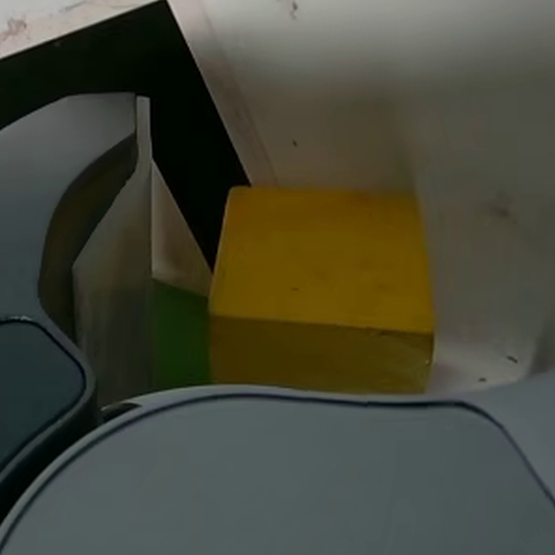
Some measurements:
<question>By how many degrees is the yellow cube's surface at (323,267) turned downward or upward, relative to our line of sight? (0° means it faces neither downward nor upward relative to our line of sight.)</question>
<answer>Upward by 46 deg</answer>
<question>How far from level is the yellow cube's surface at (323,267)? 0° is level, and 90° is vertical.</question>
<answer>89 deg</answer>
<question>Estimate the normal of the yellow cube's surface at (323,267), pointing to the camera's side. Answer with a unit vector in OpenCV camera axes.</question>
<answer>x=0.04, y=-0.71, z=-0.71</answer>
